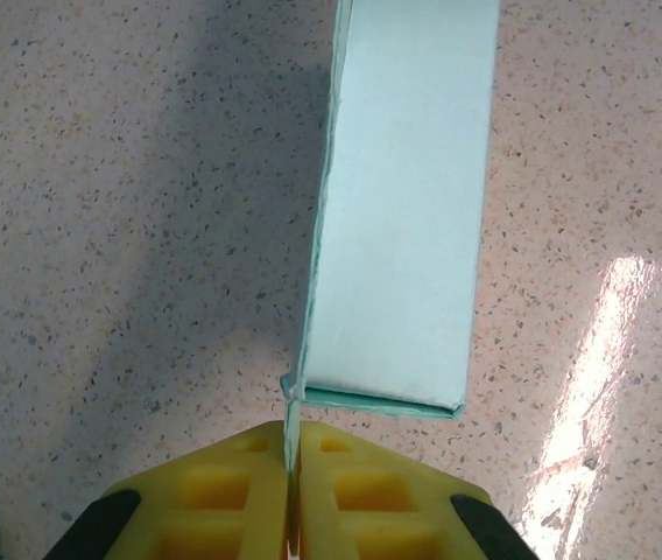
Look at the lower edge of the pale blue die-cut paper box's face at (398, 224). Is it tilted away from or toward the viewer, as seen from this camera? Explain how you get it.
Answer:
Normal (right, down, forward): (0.20, -0.13, -0.97)
Result: toward
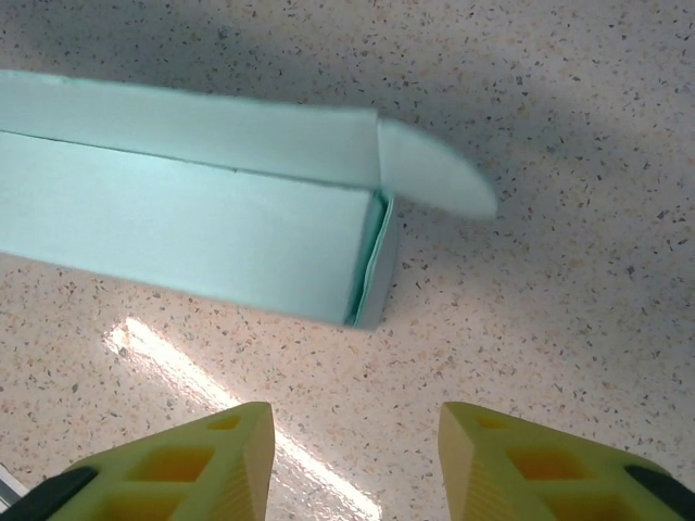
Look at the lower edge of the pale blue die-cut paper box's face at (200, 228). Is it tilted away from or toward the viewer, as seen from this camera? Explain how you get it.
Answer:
Normal (right, down, forward): (-0.11, -0.09, -0.99)
Result: toward
